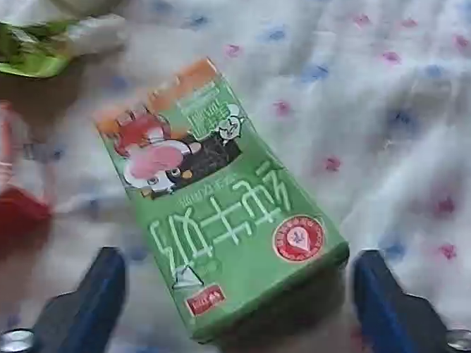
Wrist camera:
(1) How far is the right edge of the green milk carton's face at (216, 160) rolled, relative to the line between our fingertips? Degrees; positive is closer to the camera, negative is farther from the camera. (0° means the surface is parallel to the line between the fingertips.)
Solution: 10
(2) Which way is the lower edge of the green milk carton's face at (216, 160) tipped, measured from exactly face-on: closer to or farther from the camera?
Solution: Closer.
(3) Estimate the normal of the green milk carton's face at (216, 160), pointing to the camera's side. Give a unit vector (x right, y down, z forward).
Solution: [-0.17, -0.48, -0.86]
